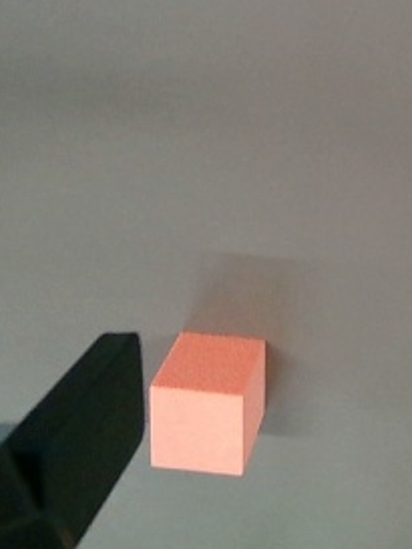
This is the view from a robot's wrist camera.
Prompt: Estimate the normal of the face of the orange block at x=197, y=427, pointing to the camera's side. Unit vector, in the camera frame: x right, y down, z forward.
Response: x=-0.26, y=0.47, z=-0.84

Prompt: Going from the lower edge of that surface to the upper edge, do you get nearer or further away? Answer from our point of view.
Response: Nearer

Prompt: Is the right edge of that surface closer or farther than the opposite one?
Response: Closer

